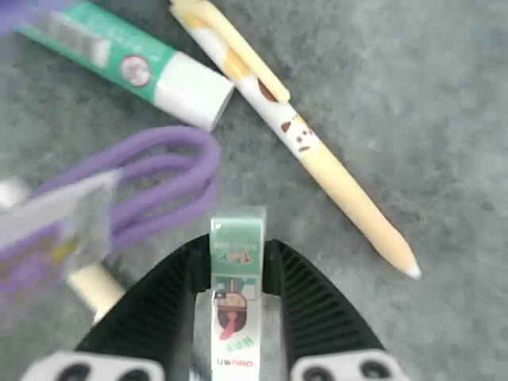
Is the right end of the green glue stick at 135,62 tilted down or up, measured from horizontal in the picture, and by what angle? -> 28° down
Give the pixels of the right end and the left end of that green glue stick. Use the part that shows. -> 224,111 and 25,4
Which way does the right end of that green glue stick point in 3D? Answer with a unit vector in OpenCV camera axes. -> (0.88, 0.45, 0.13)
